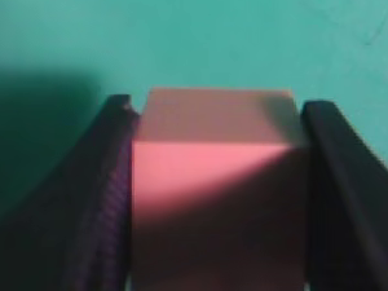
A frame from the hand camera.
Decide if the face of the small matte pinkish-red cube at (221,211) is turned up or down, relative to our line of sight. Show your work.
Normal (right, down, forward): x=-0.05, y=0.41, z=-0.91
Result: down

